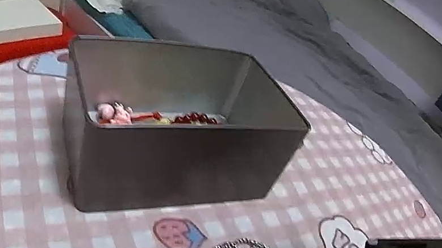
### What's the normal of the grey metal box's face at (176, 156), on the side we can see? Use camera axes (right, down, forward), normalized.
(0.39, 0.65, -0.65)

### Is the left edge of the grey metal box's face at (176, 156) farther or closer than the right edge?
Closer

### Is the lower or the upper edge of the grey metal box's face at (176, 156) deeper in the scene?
Lower

